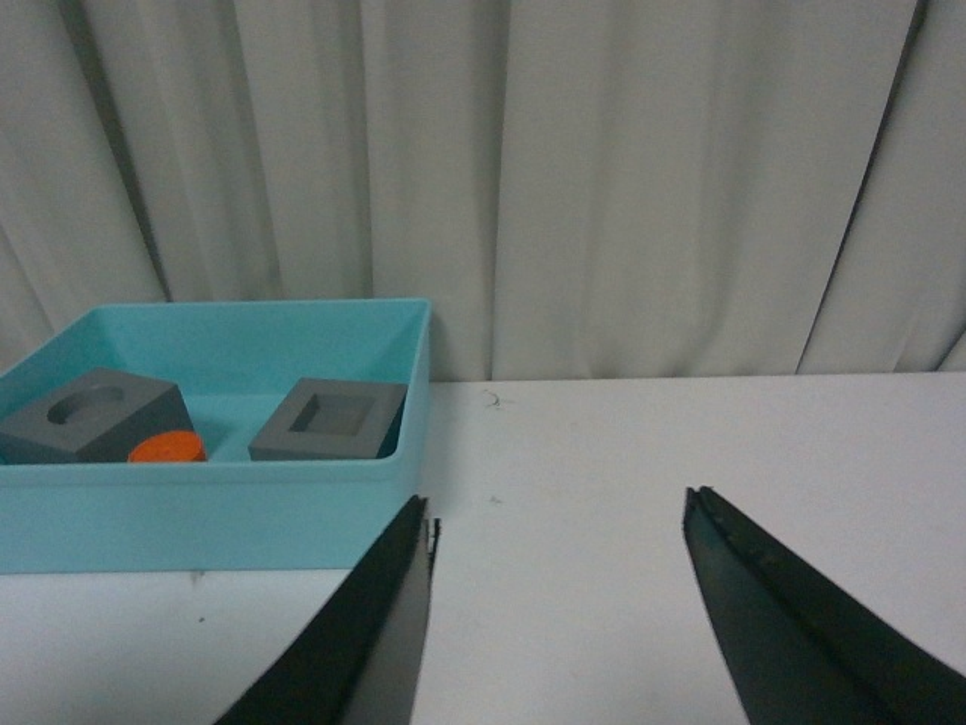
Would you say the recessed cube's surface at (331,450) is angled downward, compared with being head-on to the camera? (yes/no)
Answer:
No
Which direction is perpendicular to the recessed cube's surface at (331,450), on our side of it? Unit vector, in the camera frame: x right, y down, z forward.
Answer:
(-0.01, -0.86, -0.51)
